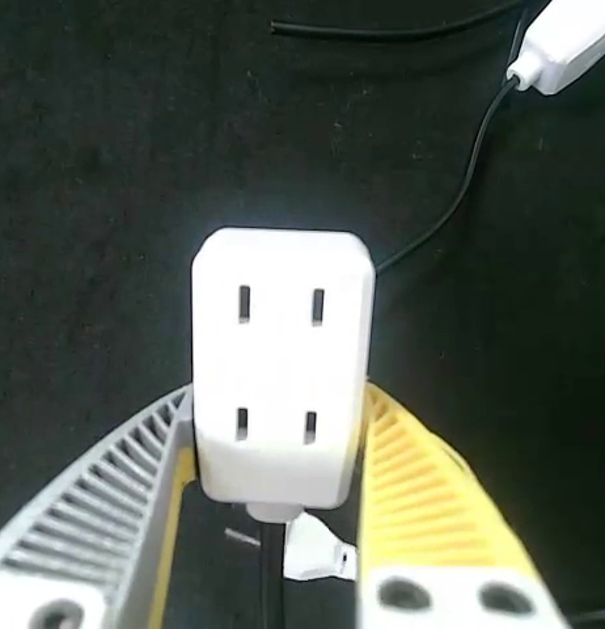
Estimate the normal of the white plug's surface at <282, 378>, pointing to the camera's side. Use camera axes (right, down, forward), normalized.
(-0.03, 0.30, -0.95)
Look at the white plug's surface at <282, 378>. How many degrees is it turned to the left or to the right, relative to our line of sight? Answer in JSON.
{"direction": "left", "degrees": 4}
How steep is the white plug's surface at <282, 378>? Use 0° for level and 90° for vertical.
32 deg
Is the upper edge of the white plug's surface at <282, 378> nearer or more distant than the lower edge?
nearer
